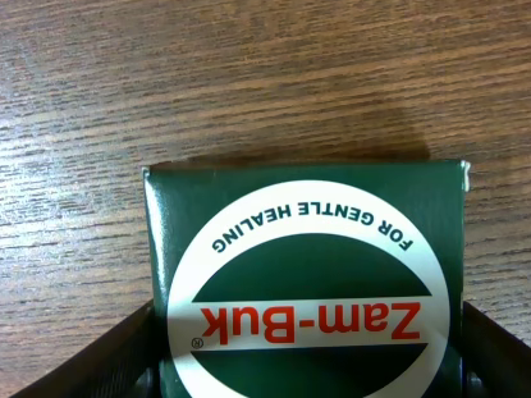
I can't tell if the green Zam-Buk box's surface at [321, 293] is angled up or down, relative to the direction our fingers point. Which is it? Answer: Up
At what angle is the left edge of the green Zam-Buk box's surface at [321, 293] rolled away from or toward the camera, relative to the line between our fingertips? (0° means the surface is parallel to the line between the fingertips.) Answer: 2° toward the camera
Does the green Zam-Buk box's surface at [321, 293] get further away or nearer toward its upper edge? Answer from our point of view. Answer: Nearer
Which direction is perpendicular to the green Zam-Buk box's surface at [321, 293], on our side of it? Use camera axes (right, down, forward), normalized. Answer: (-0.10, 0.10, -0.99)
